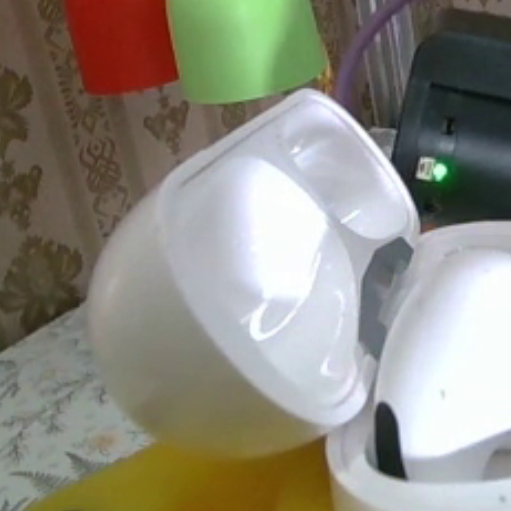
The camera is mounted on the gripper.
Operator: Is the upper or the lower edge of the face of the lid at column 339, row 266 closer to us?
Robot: Lower
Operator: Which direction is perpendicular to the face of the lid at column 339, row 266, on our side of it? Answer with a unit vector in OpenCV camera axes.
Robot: [0.65, -0.64, -0.42]
